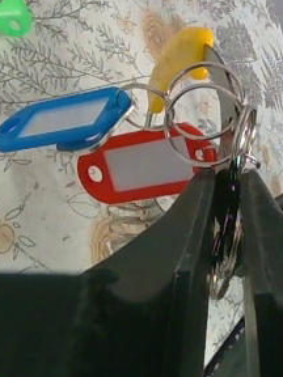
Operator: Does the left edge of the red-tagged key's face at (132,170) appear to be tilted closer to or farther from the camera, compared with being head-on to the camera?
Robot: Farther
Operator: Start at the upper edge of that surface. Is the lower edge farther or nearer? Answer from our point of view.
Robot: Farther
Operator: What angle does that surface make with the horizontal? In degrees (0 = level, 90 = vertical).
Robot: 82 degrees
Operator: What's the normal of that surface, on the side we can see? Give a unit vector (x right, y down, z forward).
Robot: (-0.35, 0.35, -0.87)
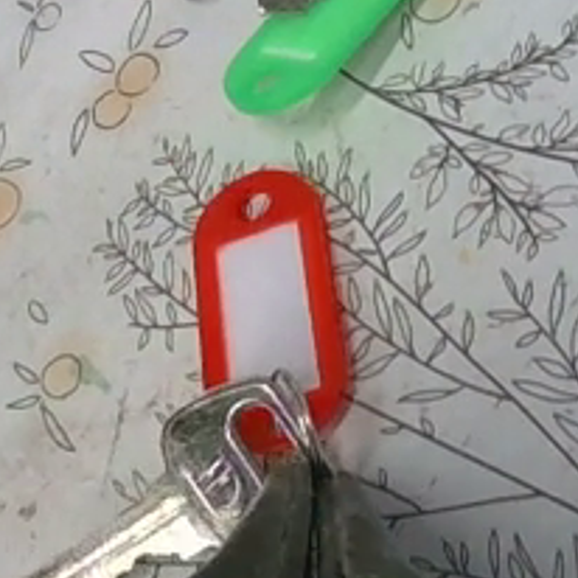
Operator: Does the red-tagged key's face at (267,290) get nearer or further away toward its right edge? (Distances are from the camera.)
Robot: Nearer
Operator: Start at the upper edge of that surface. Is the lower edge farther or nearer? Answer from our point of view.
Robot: Nearer
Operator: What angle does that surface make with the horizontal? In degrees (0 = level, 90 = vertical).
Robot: 3 degrees
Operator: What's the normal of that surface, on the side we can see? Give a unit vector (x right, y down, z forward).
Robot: (-0.42, -0.42, -0.80)
